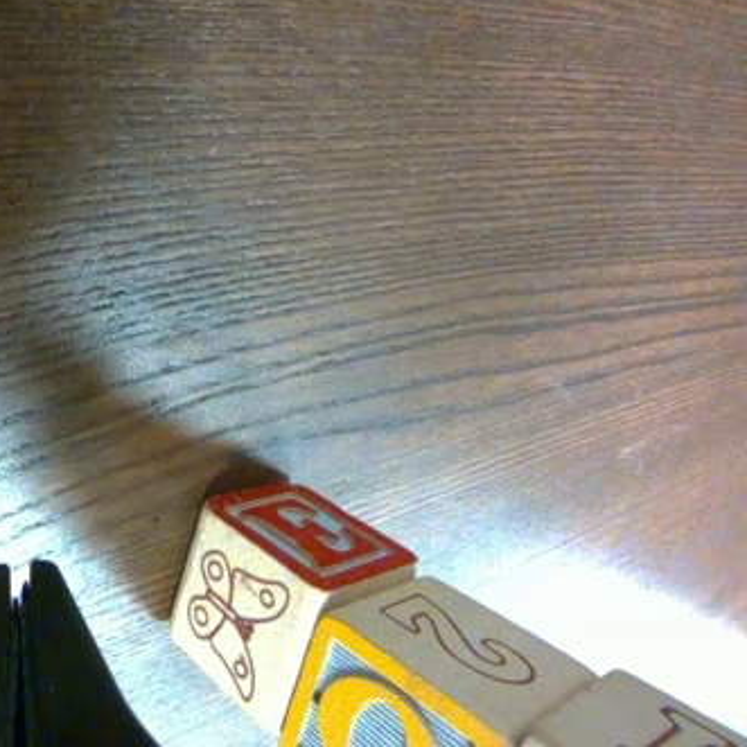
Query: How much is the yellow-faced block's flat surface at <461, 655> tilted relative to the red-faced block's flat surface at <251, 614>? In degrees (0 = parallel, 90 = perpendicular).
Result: 86 deg
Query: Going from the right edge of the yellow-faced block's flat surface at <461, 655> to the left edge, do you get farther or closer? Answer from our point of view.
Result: closer
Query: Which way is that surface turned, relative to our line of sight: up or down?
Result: up
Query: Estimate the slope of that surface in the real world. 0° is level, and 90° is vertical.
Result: 88 deg
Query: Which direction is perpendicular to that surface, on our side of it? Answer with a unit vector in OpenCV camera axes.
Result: [0.21, -0.93, -0.28]
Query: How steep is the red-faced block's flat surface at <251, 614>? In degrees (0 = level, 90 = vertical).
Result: 90 deg
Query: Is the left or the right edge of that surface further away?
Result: left
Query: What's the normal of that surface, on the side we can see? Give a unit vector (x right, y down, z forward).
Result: [-0.55, 0.05, -0.84]
